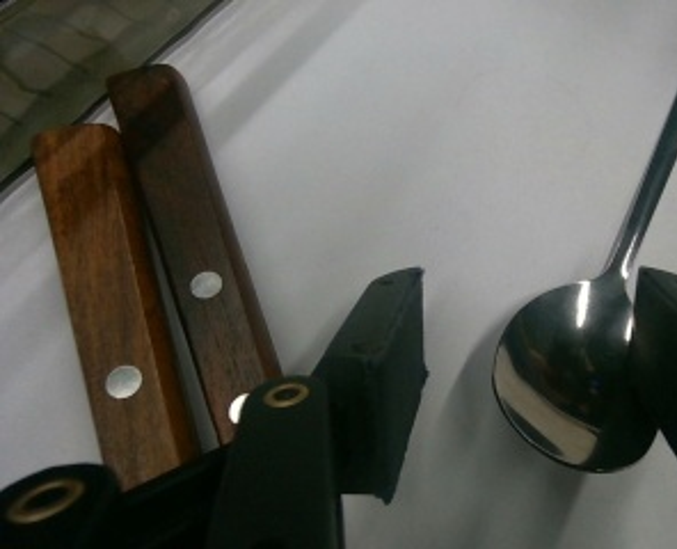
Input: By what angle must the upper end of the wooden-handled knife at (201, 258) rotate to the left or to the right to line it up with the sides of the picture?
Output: turn it right by 18 deg
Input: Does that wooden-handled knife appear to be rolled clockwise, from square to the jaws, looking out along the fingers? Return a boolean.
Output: false
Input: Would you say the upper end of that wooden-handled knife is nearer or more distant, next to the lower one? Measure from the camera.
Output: more distant
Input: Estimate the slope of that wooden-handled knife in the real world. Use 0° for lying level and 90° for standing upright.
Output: 1 deg
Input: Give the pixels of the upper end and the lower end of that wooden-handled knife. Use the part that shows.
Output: (138, 66) and (258, 429)
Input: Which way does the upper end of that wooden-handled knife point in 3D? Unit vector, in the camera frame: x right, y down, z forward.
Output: (-0.34, -0.85, 0.40)
